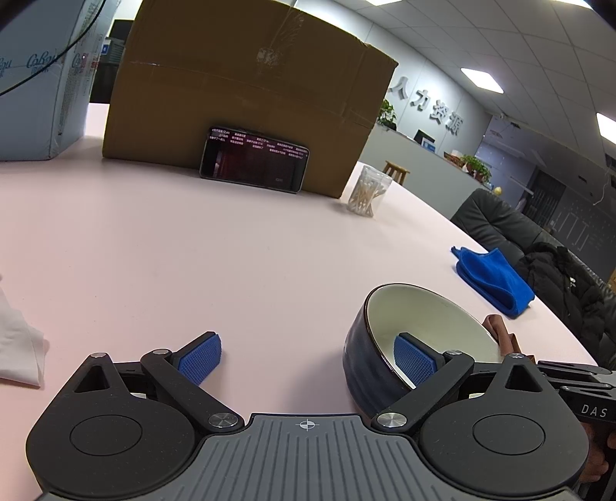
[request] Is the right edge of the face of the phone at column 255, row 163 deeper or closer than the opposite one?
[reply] deeper
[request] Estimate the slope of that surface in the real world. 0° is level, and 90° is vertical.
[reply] 77 degrees
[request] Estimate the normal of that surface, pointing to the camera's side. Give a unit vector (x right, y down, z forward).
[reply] x=0.47, y=0.35, z=-0.81
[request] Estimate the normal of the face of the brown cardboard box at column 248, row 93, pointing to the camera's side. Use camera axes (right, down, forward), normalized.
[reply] x=0.37, y=0.54, z=-0.75
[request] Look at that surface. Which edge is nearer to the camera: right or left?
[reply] left
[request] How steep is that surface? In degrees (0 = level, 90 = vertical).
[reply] 89 degrees
